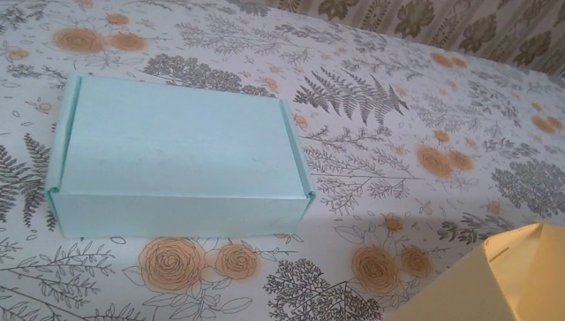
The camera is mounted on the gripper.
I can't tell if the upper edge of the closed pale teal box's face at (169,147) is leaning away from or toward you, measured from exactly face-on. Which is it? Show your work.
Normal (right, down, forward): x=0.29, y=-0.66, z=-0.69
Result: away from me

